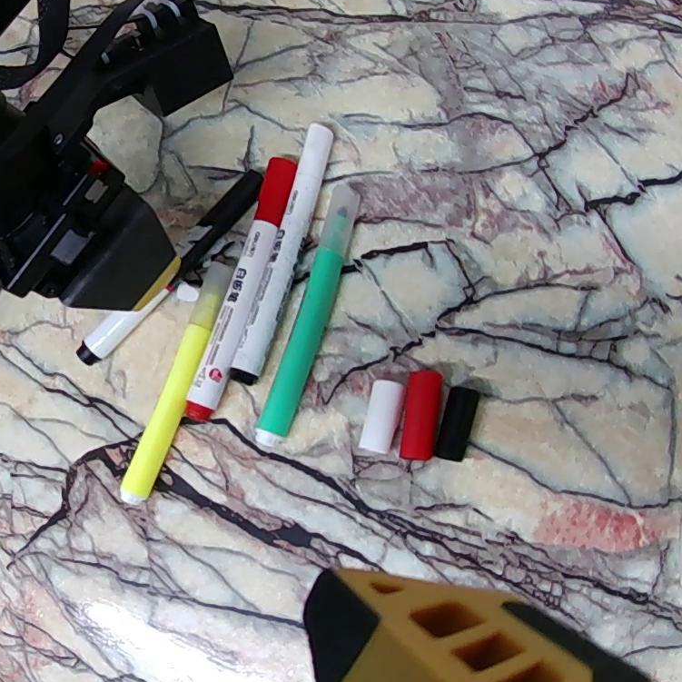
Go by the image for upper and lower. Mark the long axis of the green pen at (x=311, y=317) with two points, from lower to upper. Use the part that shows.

(x=265, y=447) and (x=347, y=185)

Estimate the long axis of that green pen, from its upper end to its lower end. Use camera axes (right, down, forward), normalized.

x=-0.29, y=0.93, z=-0.20

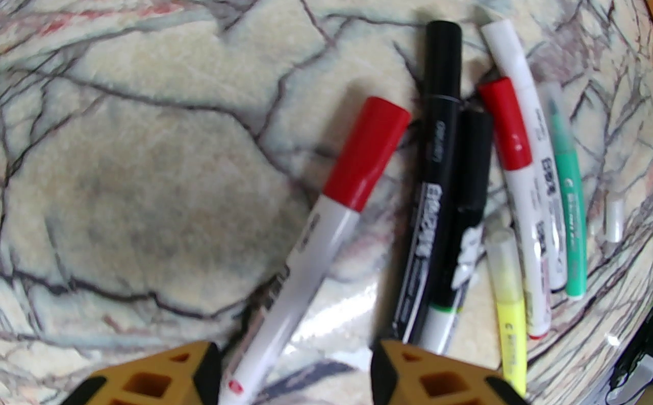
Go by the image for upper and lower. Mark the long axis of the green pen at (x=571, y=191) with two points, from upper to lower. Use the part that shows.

(x=548, y=85) and (x=575, y=299)

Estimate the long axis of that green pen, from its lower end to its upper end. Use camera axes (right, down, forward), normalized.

x=-0.37, y=-0.90, z=-0.23

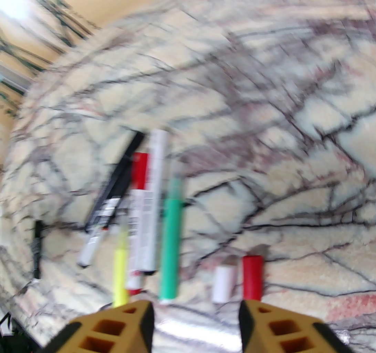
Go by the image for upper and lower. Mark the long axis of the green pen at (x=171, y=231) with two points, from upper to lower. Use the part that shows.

(x=177, y=159) and (x=167, y=302)

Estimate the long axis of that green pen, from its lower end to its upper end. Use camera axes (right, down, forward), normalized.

x=0.07, y=-0.96, z=0.25

